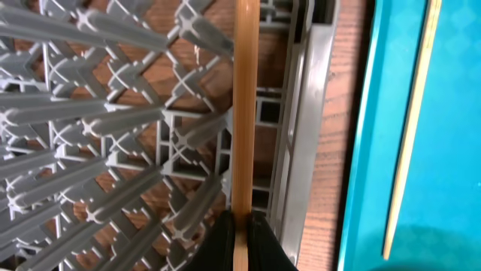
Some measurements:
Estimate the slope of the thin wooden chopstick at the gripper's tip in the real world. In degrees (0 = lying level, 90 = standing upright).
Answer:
3°
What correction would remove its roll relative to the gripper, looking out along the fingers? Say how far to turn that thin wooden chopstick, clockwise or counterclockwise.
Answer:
turn it 1° counterclockwise
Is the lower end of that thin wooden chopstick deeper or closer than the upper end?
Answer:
deeper
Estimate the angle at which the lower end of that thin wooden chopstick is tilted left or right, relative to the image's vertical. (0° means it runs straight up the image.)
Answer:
2° left
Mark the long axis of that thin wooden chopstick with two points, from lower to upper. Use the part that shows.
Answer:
(239, 270) and (248, 0)
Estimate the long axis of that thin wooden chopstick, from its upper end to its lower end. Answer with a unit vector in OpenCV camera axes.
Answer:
(-0.03, 0.97, 0.24)
